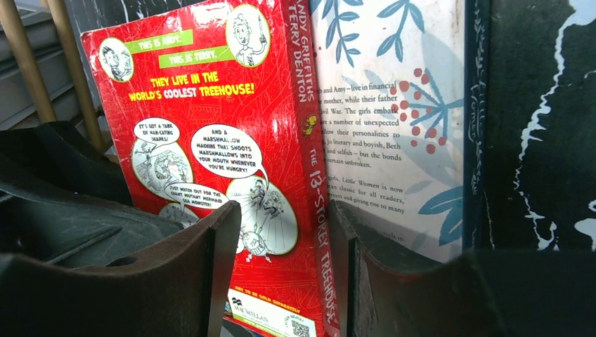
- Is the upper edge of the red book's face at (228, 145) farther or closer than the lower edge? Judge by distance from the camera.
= closer
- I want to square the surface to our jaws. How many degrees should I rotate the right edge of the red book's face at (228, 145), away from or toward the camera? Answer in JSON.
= {"turn": "away", "degrees": 29}
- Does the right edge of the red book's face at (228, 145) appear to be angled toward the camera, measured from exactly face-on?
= yes
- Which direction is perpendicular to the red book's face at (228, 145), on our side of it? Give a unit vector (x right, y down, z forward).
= x=-0.48, y=0.35, z=-0.81
